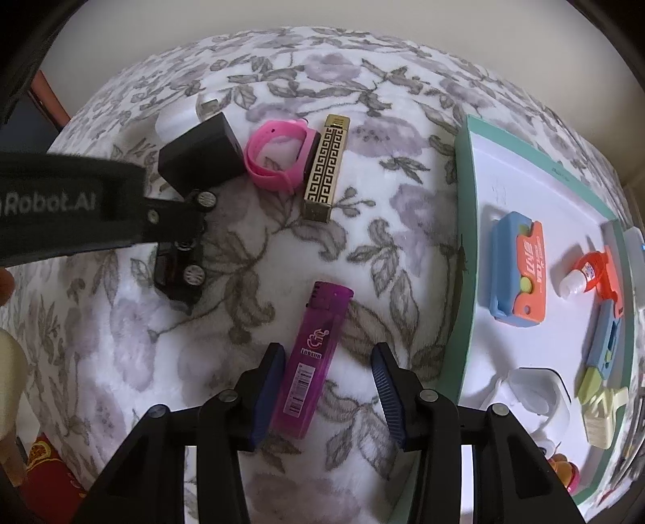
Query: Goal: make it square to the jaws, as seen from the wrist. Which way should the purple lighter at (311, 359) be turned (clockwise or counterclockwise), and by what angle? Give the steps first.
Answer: Ends: upper (335, 283); lower (286, 435)
Axis, lower to upper (right, down, forward): [0.30, -0.87, 0.40]
Fingers: [0.02, -0.17, 0.99]
Result: Turn it 21° counterclockwise.
